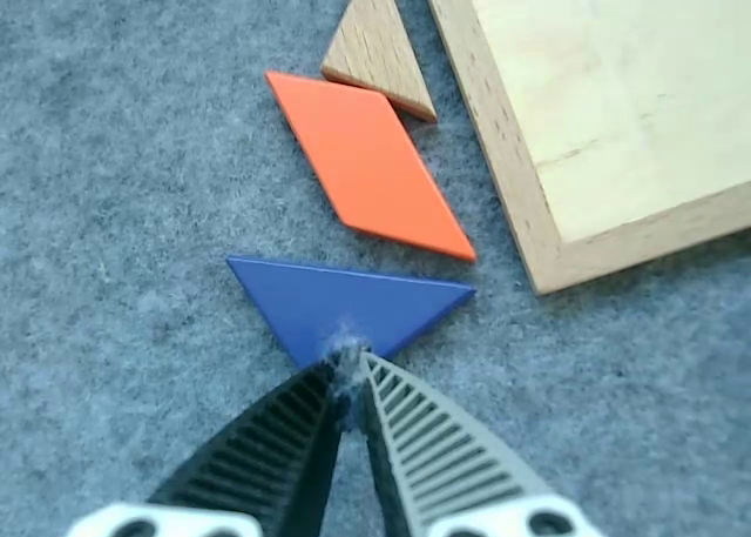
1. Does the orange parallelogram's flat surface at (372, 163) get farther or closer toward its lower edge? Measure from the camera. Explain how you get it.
Normal (right, down, forward): [-0.19, -0.10, -0.98]
Result: Closer
